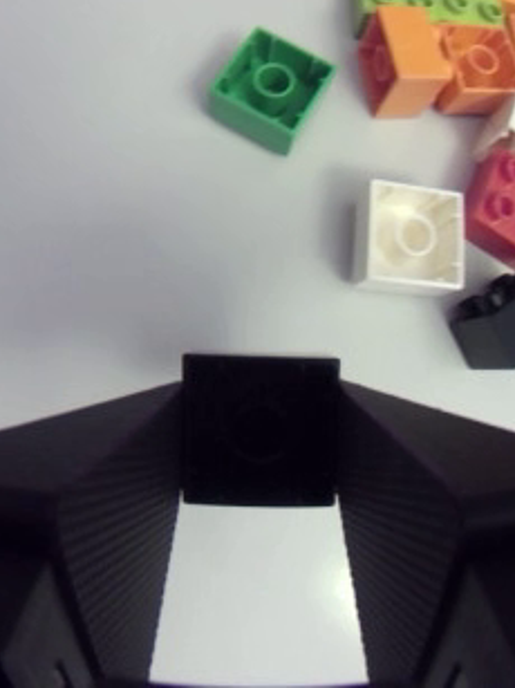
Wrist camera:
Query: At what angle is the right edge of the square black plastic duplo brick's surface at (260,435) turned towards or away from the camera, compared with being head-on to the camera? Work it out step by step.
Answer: Normal (right, down, forward): (-0.02, 0.17, -0.99)
Result: 1 degree towards the camera.
